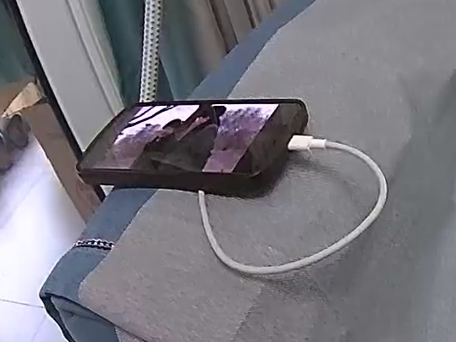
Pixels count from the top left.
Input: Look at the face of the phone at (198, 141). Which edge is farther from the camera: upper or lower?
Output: Upper
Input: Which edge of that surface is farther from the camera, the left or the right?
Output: Left
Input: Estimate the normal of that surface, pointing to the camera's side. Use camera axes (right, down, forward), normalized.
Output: [-0.33, -0.77, -0.55]
